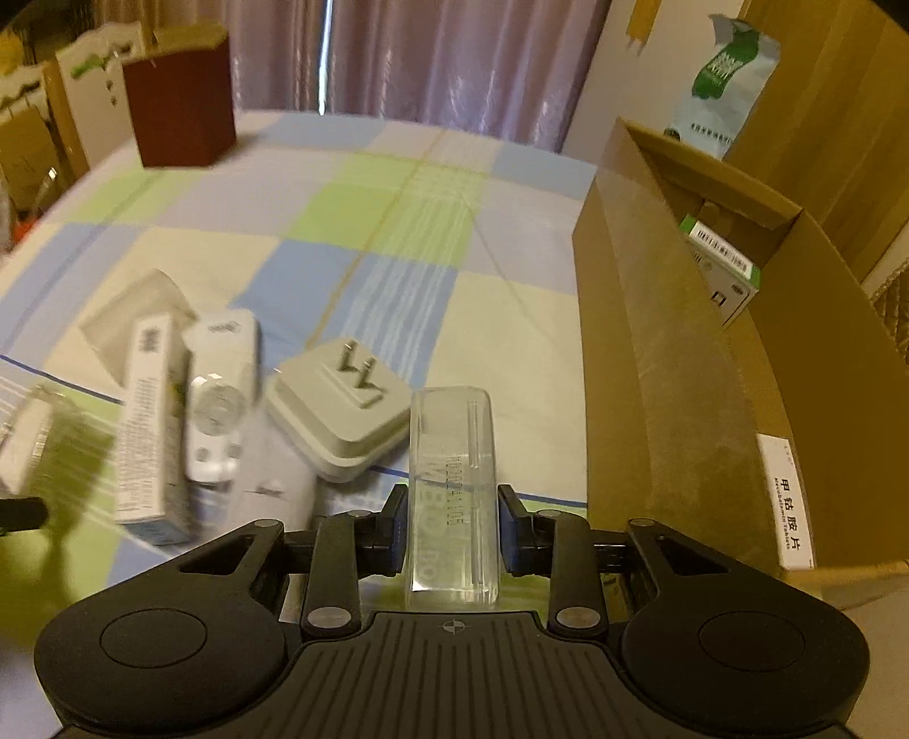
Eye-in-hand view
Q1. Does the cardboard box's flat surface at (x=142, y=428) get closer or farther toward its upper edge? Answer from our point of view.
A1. farther

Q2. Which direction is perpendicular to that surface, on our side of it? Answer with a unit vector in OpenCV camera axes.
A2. [0.15, -0.59, -0.79]

